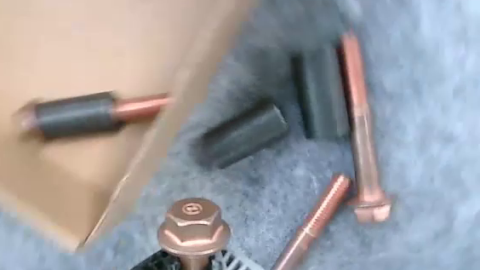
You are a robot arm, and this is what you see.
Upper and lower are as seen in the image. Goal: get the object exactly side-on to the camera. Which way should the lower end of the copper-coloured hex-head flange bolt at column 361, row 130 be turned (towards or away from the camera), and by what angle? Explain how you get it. Ends: lower column 373, row 222; upper column 349, row 32
Axis, upper to lower (right, down, forward): (0.19, 0.98, 0.03)
Result: turn it 5 degrees towards the camera
